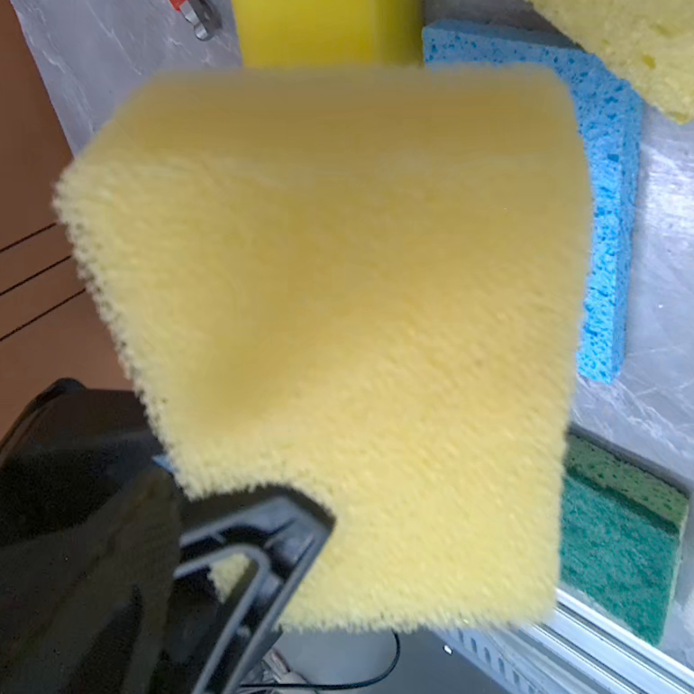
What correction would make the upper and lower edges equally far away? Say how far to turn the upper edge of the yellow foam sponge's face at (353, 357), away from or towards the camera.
Turn it 49° away from the camera.
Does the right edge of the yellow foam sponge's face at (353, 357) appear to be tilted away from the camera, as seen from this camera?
No.
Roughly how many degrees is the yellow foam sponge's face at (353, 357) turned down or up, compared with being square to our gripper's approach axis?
4° down.
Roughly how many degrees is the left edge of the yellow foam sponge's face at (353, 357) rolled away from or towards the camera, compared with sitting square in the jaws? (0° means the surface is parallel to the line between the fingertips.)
3° away.
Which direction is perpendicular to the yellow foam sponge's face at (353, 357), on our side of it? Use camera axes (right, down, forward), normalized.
x=-0.15, y=0.74, z=-0.66
